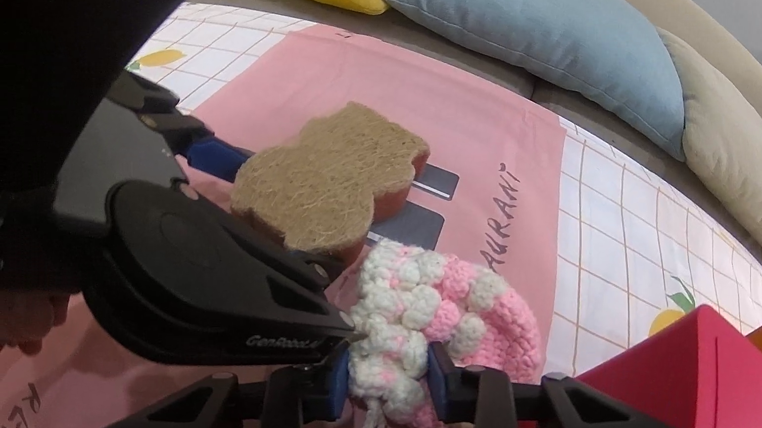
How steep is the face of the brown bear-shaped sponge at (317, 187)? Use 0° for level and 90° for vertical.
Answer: 3 degrees
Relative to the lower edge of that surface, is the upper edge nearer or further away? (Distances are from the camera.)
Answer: Further away
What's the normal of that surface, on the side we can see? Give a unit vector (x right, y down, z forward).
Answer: x=0.20, y=-0.58, z=-0.79
